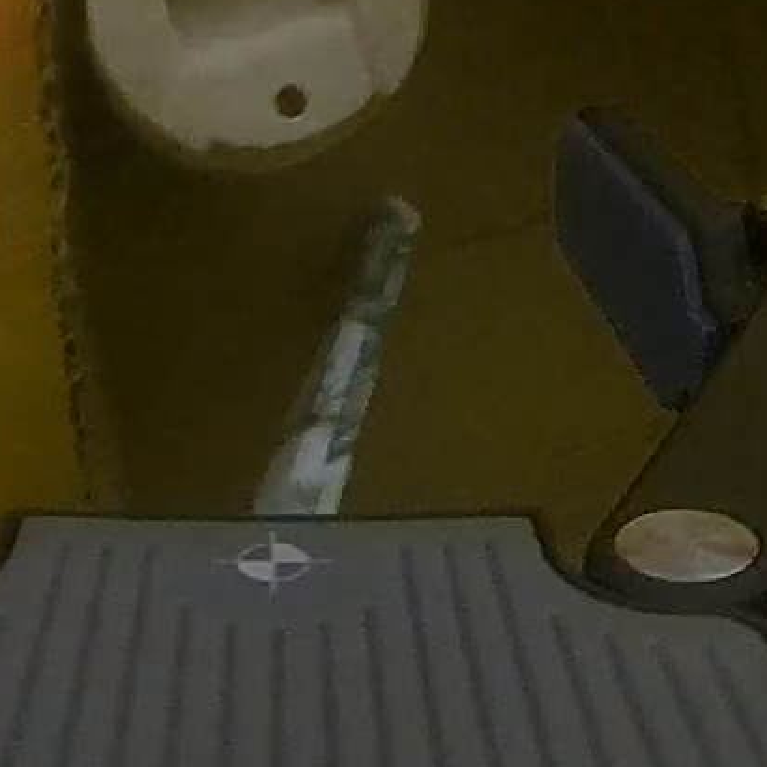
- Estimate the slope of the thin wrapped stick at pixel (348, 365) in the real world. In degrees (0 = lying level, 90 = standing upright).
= 40°
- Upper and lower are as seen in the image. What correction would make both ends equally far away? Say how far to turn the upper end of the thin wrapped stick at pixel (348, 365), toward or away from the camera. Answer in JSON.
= {"turn": "toward", "degrees": 44}
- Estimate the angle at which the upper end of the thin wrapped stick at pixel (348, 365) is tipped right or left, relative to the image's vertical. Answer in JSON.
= {"direction": "right", "degrees": 19}
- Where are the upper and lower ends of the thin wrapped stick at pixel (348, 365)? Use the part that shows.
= (402, 201) and (291, 527)
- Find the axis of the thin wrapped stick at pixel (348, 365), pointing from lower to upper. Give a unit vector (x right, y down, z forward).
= [0.21, -0.71, 0.67]
